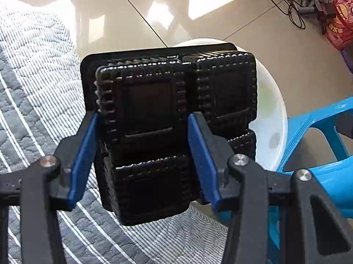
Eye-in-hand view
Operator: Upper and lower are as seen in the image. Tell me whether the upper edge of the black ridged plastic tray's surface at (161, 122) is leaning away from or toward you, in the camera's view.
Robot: Toward
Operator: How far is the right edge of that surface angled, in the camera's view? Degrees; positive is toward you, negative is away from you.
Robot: -22
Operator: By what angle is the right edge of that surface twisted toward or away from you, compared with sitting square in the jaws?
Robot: 16 degrees away
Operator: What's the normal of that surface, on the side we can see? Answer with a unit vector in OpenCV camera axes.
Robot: x=0.42, y=0.24, z=-0.87
